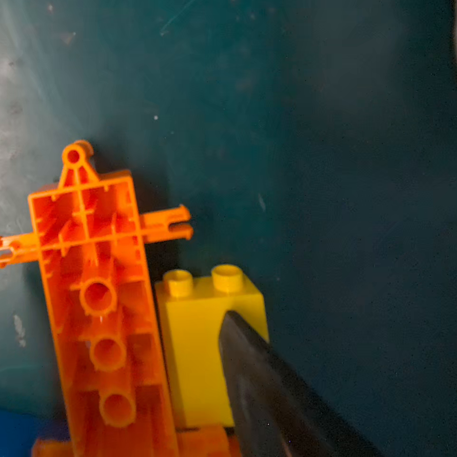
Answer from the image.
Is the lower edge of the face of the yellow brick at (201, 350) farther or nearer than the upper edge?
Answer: Farther.
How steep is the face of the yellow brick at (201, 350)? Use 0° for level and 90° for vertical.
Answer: 4 degrees.
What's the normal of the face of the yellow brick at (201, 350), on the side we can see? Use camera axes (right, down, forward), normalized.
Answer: (0.22, 0.25, -0.94)
